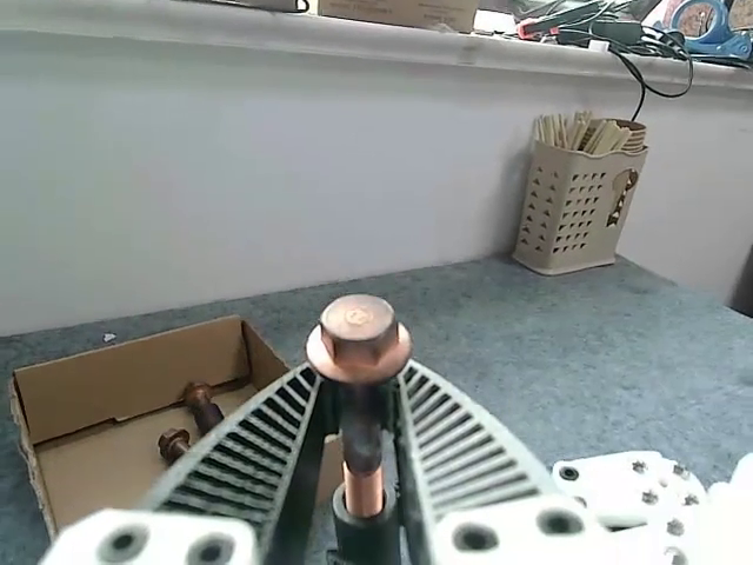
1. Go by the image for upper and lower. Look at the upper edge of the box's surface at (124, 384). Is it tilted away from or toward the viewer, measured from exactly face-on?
toward the viewer
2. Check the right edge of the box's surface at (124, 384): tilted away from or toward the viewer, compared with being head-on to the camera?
away from the viewer
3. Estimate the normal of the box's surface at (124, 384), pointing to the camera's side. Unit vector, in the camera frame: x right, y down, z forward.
[0.60, 0.12, -0.79]
